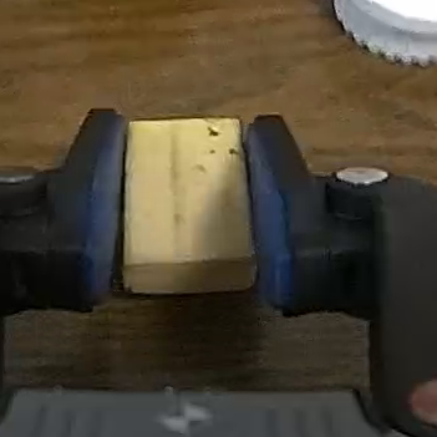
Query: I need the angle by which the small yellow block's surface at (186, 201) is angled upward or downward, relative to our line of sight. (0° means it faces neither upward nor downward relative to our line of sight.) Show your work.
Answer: Normal (right, down, forward): x=0.04, y=-0.44, z=-0.90
Result: Upward by 27 degrees.
